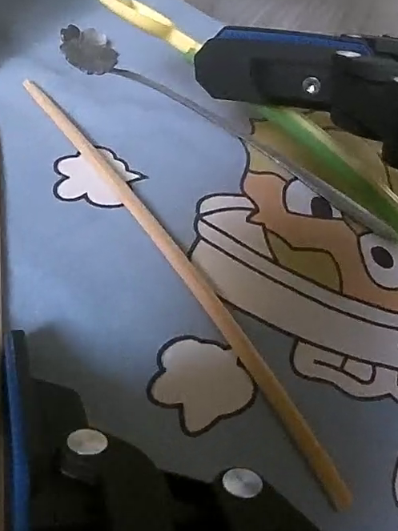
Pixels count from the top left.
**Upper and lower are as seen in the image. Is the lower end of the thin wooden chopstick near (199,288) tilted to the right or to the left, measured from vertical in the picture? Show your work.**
Ends: lower (346,508); upper (26,80)
Result: right

